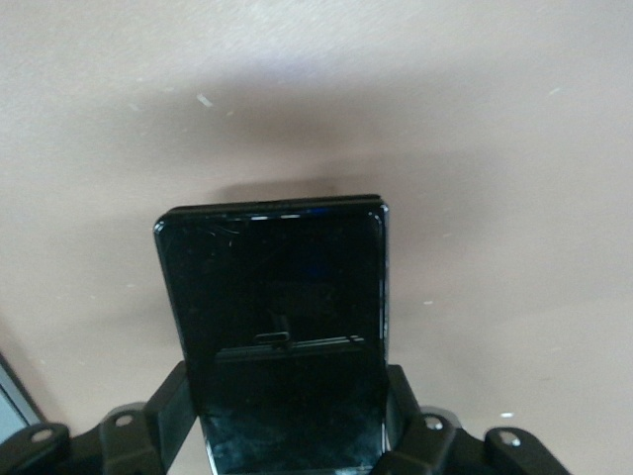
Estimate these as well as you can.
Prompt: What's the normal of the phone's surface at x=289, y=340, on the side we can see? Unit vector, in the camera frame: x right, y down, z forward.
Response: x=-0.03, y=0.32, z=-0.95

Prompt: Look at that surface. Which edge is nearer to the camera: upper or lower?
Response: the upper edge

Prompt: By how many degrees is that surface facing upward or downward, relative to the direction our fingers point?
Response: 12 degrees downward

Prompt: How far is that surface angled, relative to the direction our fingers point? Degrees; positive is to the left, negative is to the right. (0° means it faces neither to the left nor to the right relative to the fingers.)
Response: 2

